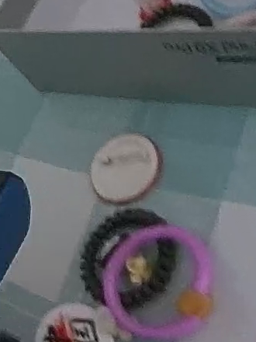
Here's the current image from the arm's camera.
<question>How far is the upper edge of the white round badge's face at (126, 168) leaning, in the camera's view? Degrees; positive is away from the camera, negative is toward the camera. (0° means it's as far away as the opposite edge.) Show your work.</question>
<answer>Normal (right, down, forward): (-0.46, -0.41, -0.79)
Result: 28</answer>
